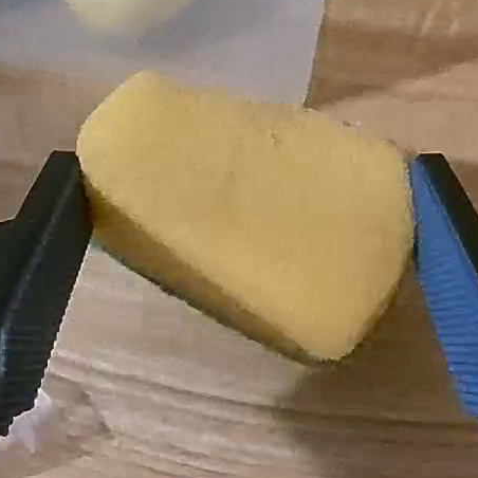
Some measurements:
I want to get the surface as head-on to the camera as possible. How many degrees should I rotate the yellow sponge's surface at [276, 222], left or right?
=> turn it left by 8°
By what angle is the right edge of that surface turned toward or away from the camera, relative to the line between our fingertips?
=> away from the camera by 5°
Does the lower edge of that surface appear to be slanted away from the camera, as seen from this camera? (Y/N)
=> N
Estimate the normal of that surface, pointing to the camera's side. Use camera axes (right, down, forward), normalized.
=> [0.09, -0.14, -0.99]
